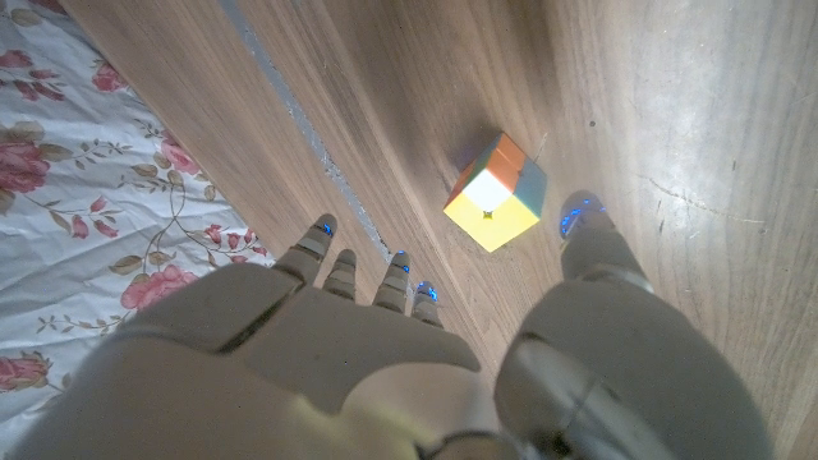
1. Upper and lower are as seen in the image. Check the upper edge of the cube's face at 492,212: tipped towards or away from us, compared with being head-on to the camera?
Towards.
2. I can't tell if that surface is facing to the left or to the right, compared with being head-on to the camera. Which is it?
Left.
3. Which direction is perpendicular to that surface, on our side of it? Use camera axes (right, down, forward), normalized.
(-0.43, 0.62, -0.66)
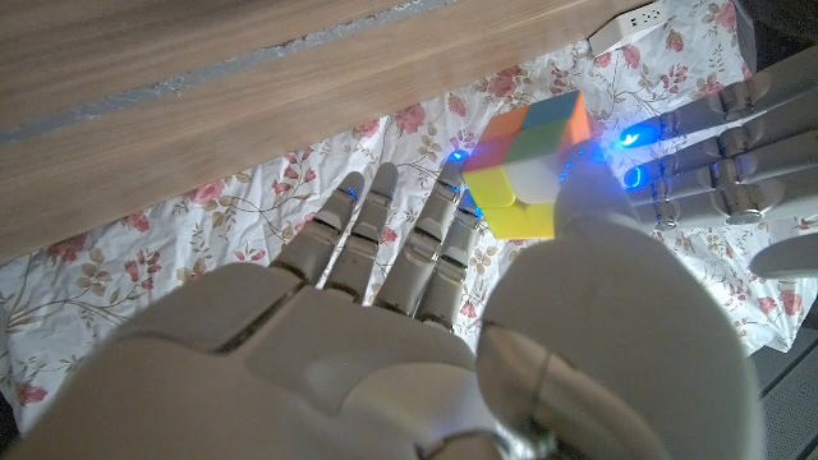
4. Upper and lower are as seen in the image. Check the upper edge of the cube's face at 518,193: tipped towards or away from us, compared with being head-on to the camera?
Towards.
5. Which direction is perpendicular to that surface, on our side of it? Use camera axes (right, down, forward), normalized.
(-0.44, 0.70, -0.56)
